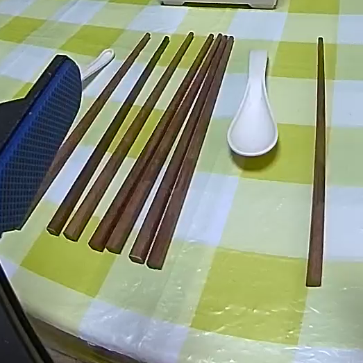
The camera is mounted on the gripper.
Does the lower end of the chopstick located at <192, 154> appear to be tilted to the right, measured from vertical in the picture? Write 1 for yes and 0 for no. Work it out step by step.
Ends: lower <152, 268>; upper <230, 37>
Result: 0
